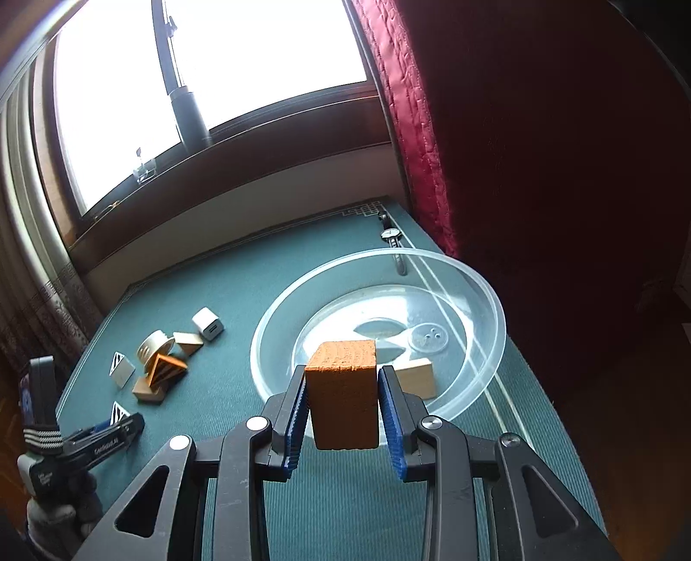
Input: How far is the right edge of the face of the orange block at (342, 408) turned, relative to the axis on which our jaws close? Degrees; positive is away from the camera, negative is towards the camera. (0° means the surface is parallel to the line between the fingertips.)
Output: -3
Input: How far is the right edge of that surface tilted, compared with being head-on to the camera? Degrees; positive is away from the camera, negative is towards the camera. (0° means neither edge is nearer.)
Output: -4
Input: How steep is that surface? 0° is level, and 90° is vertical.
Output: 55°.
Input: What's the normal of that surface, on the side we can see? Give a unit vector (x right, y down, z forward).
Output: x=-0.06, y=-0.01, z=-1.00
